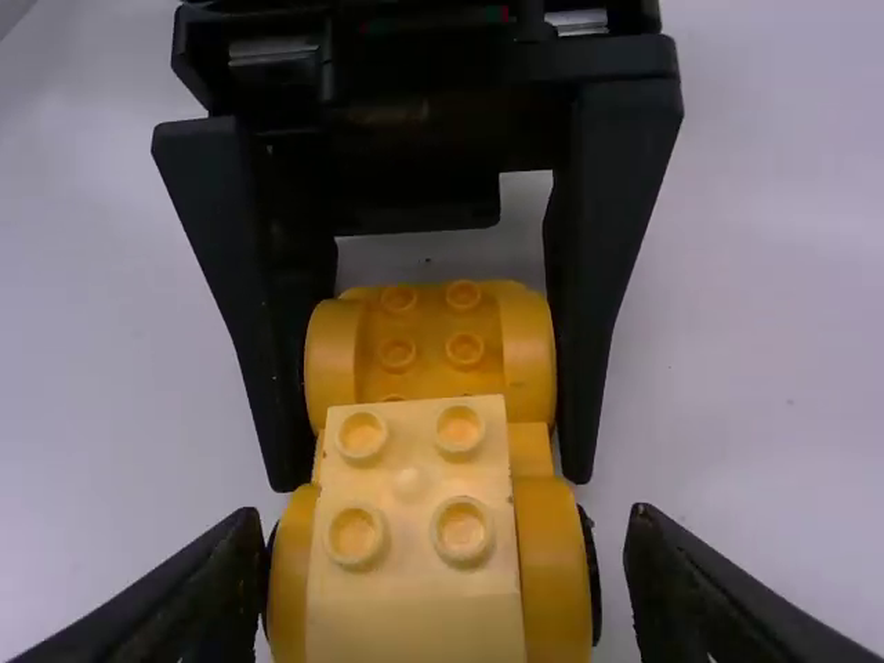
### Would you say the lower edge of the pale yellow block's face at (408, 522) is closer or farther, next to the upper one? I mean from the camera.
closer

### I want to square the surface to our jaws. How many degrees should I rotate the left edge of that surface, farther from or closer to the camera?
turn it 4 degrees closer to the camera

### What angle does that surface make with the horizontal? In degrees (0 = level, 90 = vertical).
4 degrees

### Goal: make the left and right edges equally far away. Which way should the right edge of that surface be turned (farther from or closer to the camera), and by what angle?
turn it 8 degrees farther from the camera

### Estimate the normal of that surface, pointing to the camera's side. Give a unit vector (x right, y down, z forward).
[-0.08, -0.51, -0.85]

